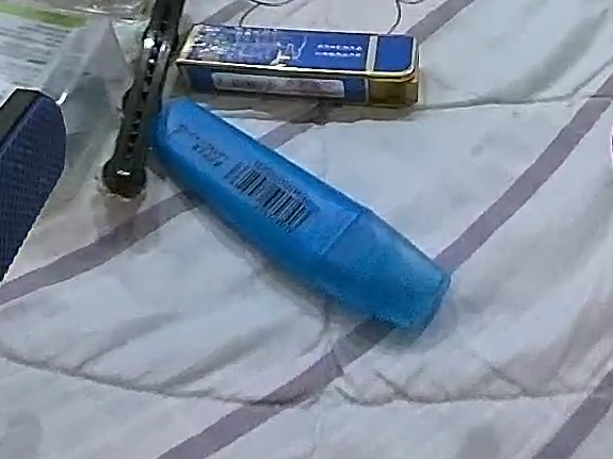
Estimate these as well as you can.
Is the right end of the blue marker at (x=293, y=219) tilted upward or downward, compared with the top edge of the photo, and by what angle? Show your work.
Ends: right (x=436, y=314); left (x=157, y=114)
Result: Down by 36°.
